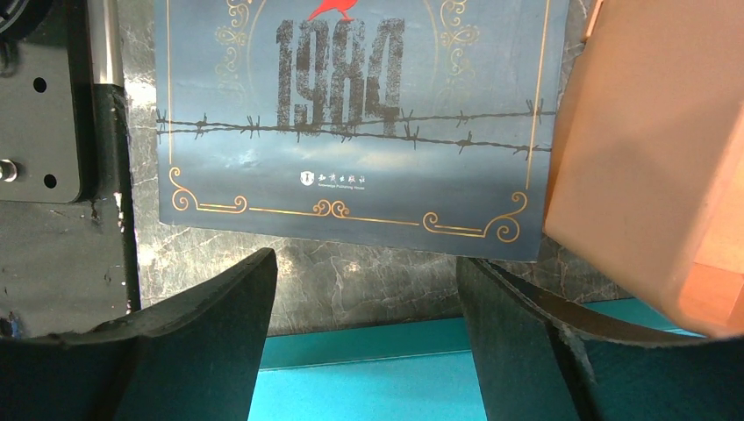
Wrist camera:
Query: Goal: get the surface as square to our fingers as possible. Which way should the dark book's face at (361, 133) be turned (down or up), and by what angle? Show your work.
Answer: Normal (right, down, forward): (-0.23, 0.15, -0.96)
Fingers: (0.00, -0.77, 0.63)
Result: turn it down by 42 deg
